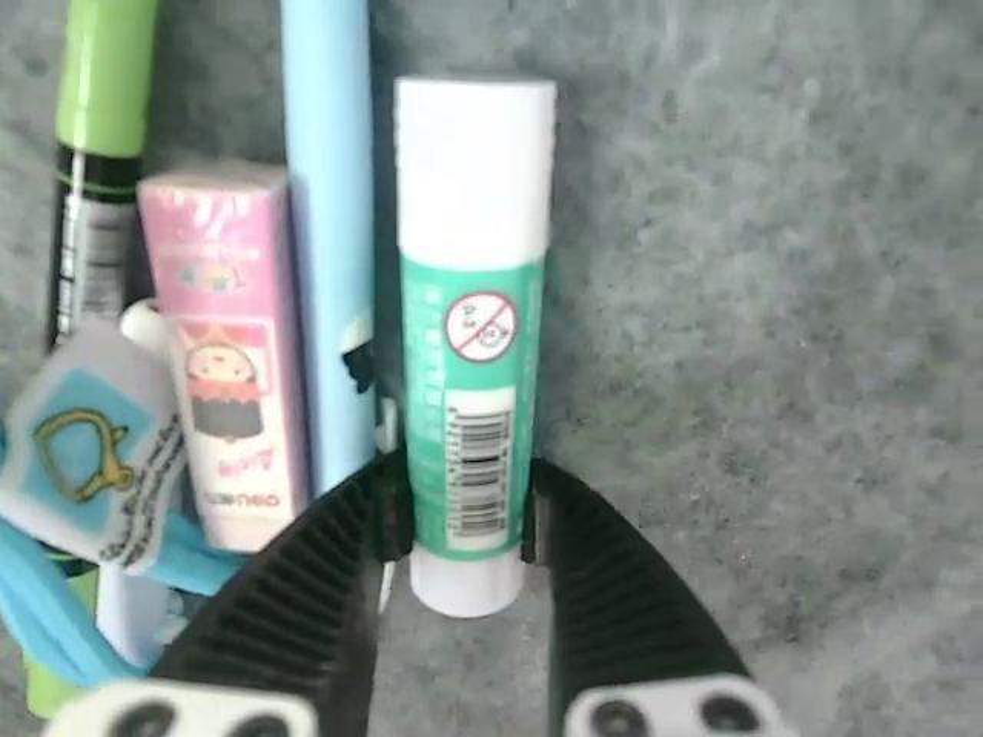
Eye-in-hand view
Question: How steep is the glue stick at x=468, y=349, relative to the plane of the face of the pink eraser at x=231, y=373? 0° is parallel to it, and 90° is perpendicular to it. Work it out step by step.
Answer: Ends: upper x=468, y=76; lower x=468, y=616
Axis, lower to upper (right, down, forward): (0.02, -0.88, -0.47)
Other normal: (0.00, 0.48, -0.88)
Result: 0°

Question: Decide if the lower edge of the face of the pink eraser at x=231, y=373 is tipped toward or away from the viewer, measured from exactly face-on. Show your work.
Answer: Normal (right, down, forward): (0.00, 0.48, -0.88)
Result: Away

